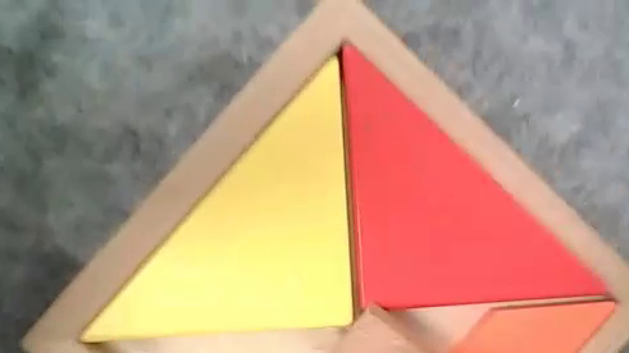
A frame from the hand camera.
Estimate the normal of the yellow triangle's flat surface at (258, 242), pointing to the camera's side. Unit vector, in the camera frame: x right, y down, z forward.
x=-0.09, y=-0.12, z=-0.99
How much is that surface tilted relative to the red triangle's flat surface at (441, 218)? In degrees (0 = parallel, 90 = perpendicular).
3°
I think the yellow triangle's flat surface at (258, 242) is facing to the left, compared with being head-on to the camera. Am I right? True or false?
true
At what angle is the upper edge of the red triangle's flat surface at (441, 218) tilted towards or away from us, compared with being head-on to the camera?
2° away
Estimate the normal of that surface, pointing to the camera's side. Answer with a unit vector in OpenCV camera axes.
x=-0.04, y=-0.10, z=-0.99
